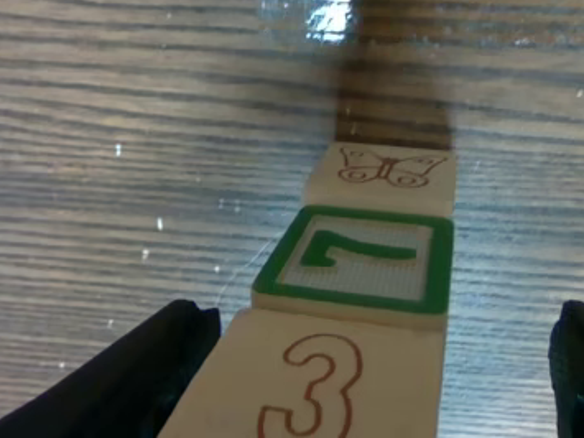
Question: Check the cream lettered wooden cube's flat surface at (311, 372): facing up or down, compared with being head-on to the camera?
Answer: Up.

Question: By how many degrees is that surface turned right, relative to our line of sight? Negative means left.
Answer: -2

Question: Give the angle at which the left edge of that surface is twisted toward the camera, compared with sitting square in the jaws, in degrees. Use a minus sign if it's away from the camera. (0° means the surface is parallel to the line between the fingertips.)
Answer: 1

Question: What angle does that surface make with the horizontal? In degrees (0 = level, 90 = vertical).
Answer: 83°.

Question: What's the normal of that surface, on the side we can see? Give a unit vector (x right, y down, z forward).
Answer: [-0.04, -0.82, -0.57]

